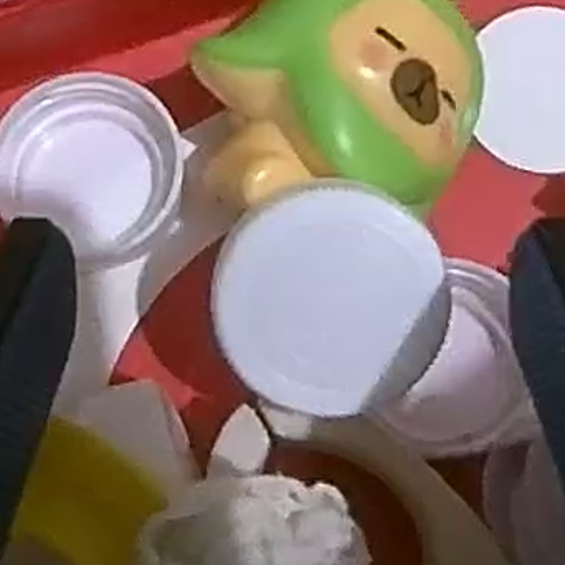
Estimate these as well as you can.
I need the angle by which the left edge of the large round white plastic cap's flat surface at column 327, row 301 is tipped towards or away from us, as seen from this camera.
Towards by 6 deg
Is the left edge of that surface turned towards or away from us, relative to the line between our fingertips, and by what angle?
Towards by 3 deg
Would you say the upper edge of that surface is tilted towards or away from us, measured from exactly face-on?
Towards
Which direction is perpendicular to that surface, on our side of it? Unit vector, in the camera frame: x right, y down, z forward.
x=0.06, y=0.12, z=-0.99
